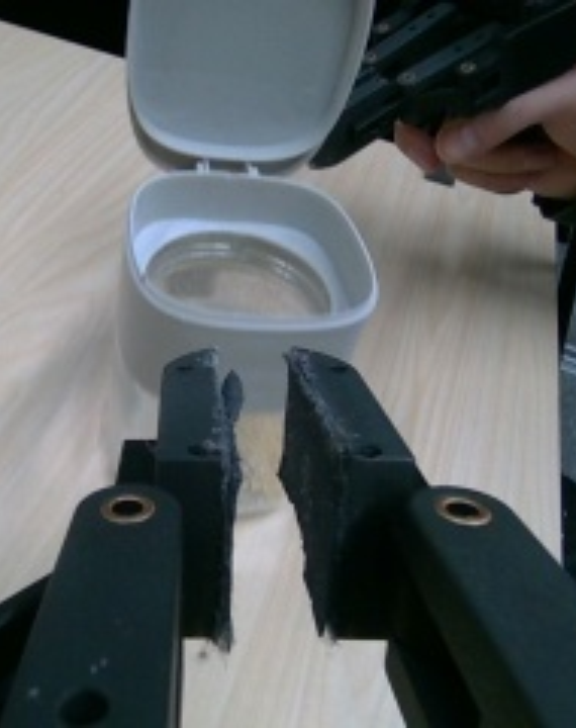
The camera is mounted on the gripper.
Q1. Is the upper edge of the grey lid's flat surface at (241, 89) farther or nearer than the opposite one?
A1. nearer

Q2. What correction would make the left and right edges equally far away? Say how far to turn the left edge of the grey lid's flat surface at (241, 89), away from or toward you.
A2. turn it away from me by 8°

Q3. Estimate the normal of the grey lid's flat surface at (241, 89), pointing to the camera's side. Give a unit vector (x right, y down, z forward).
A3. (0.17, 0.68, -0.72)

